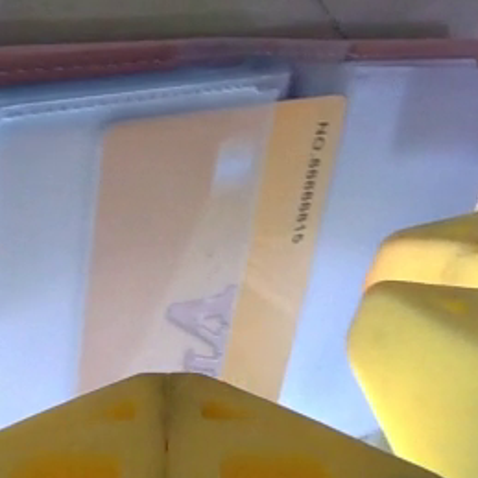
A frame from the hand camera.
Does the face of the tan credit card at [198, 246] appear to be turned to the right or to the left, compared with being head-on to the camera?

right

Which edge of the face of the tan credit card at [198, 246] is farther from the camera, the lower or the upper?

lower

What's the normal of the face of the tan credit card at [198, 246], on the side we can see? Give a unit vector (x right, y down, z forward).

[0.68, 0.44, -0.58]

